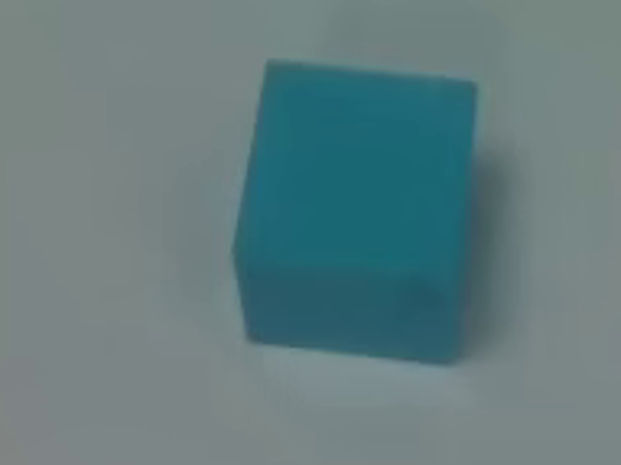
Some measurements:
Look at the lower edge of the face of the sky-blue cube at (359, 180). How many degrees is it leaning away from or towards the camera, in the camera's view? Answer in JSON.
{"direction": "towards", "degrees": 26}

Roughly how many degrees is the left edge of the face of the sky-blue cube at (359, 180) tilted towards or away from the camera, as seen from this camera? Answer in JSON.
{"direction": "away", "degrees": 4}

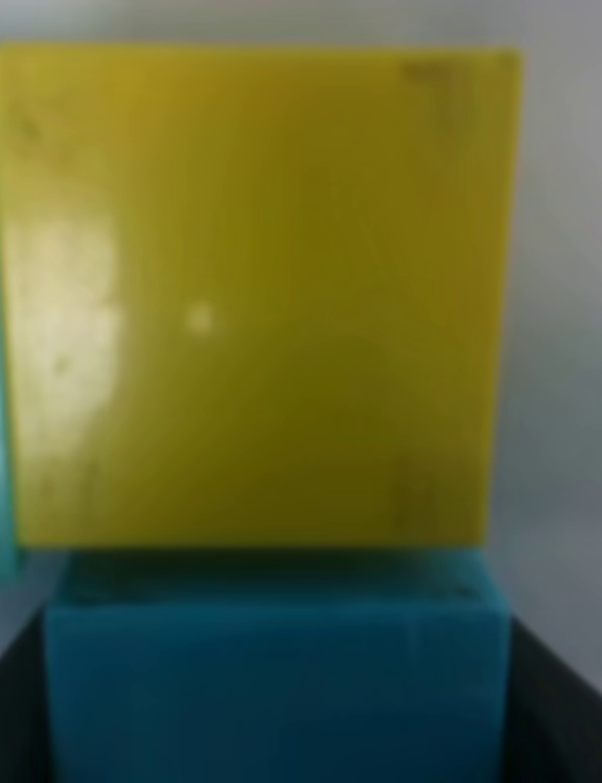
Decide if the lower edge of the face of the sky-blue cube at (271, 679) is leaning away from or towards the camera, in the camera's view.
away

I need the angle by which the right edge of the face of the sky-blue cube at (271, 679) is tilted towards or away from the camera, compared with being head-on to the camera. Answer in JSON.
{"direction": "away", "degrees": 3}

